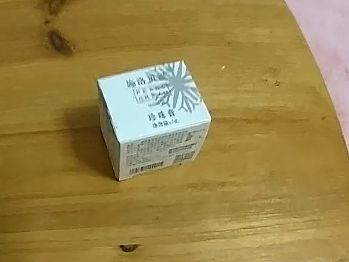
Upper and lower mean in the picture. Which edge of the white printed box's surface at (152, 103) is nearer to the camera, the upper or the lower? lower
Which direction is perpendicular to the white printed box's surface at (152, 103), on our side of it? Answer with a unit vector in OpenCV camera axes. x=0.16, y=-0.44, z=-0.88
